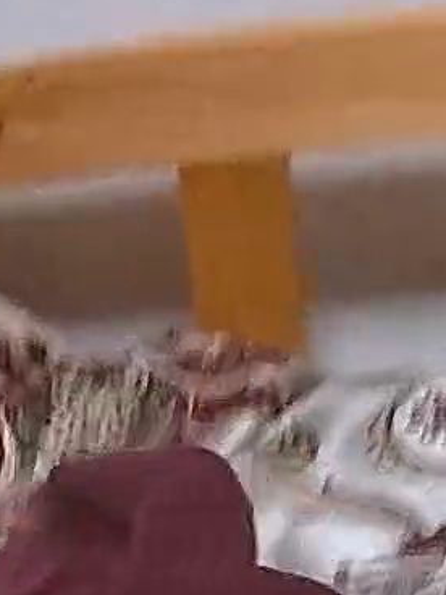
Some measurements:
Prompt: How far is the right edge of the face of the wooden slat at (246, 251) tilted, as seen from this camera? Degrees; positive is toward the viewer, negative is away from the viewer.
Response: 6

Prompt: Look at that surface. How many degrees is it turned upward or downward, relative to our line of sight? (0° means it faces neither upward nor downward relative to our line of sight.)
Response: 4° downward

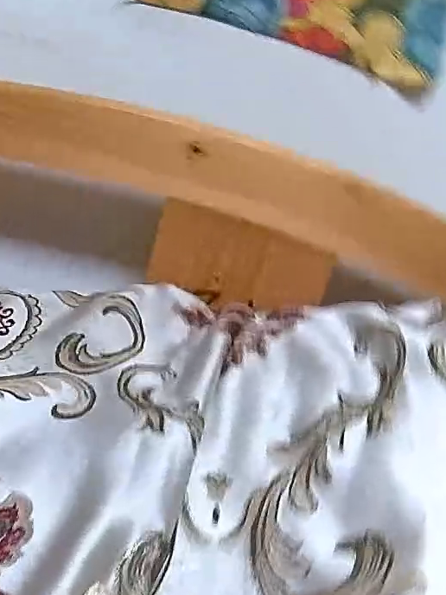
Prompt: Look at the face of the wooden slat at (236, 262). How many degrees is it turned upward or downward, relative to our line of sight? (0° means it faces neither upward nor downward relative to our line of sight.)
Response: 7° downward

